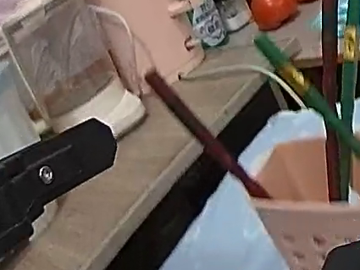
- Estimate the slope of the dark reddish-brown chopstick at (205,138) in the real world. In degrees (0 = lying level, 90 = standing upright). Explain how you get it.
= Ends: lower (266,200); upper (147,72)
Axis, upper to lower (right, down, forward): [0.69, 0.70, 0.18]
Up: [-0.45, -0.79, -0.41]
Result: 70 deg.
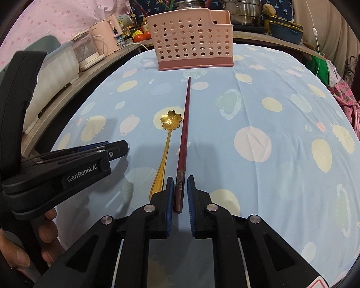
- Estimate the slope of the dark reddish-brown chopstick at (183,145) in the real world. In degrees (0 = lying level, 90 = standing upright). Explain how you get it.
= Ends: upper (189,77); lower (177,213)
Axis, lower to upper (right, down, forward): [0.09, -0.79, 0.60]
Up: [-0.18, -0.60, -0.78]
Result: 1 deg.
